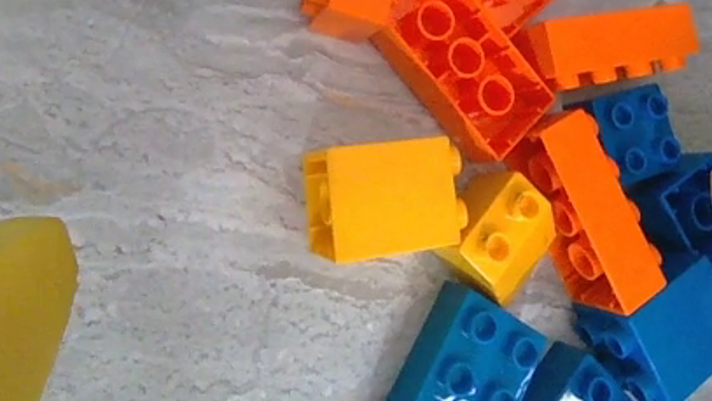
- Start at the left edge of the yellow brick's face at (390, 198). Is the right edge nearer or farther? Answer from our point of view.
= farther
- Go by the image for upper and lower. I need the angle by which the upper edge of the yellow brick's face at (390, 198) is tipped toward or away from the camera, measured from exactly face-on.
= toward by 1 deg
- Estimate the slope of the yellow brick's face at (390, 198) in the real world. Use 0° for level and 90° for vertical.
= 1 deg
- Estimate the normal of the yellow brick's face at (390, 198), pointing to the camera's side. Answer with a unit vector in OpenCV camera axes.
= x=0.27, y=0.03, z=-0.96
